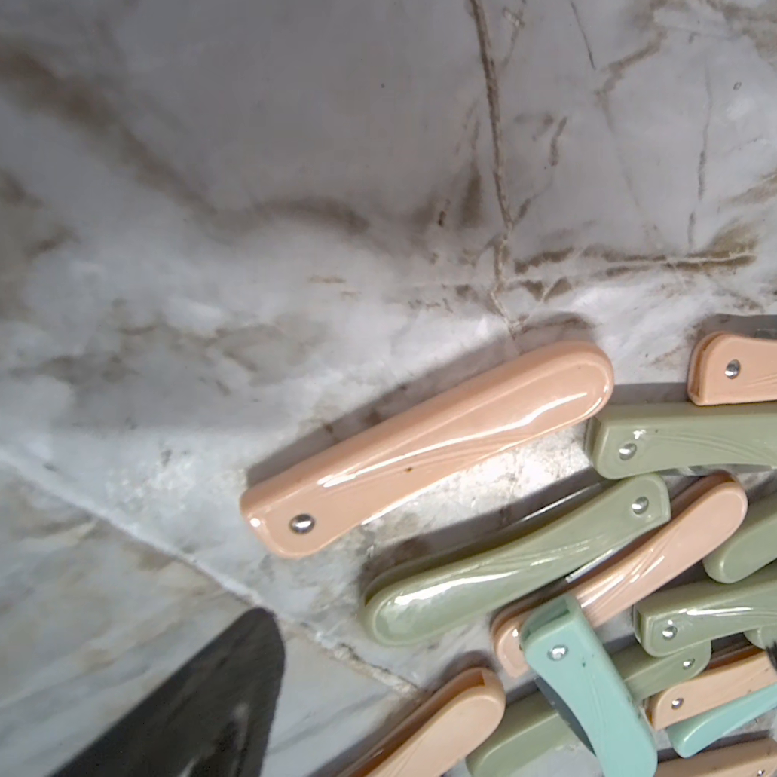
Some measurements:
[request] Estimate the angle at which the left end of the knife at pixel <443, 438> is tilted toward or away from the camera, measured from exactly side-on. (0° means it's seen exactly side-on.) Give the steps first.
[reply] Ends: left <250, 535>; right <607, 357>
Axis, right to left (right, down, forward): (-0.91, 0.40, 0.11)
Result: away from the camera by 3°
